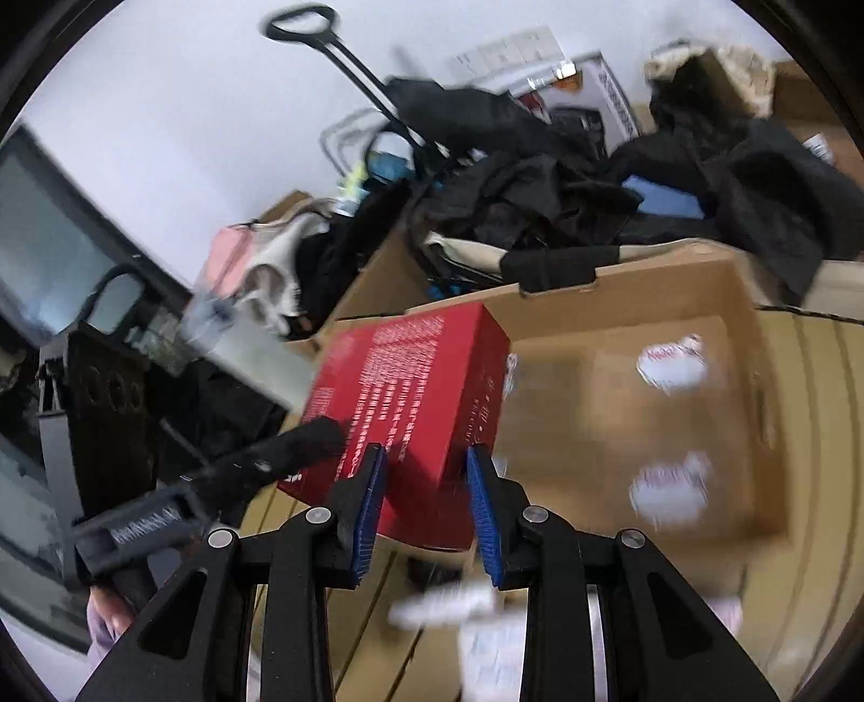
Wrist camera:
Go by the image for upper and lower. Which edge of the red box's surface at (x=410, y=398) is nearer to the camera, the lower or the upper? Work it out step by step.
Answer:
Normal (right, down, forward): [-0.51, -0.49, -0.71]
Result: the lower edge
